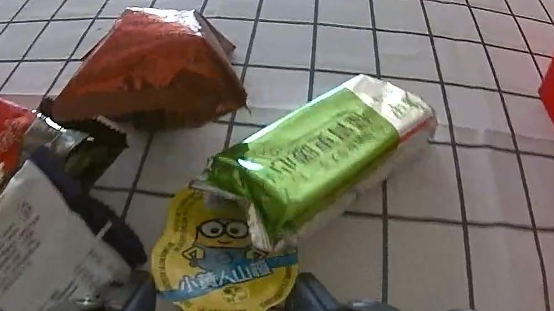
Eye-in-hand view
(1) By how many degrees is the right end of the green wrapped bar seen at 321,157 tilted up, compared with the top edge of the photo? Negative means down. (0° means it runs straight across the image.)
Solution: 32
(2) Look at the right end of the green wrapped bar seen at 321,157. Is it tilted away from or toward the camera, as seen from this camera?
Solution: away
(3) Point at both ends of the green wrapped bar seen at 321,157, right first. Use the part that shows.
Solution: 423,93 and 218,221
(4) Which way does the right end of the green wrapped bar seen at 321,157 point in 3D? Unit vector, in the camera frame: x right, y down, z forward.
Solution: x=0.73, y=-0.42, z=0.54
